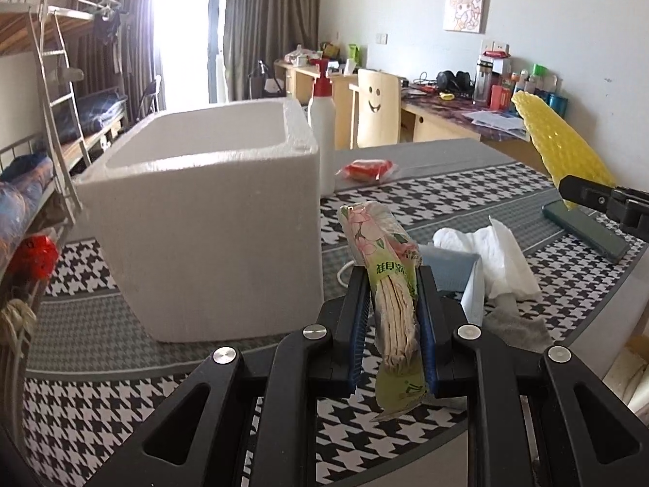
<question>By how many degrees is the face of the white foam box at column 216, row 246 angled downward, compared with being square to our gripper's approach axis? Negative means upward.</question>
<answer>16</answer>
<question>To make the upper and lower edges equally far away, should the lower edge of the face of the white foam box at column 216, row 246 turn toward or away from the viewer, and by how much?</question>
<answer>turn it 39 degrees toward the viewer</answer>
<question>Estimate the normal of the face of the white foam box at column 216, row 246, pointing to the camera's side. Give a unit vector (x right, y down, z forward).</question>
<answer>(0.20, 0.61, -0.77)</answer>
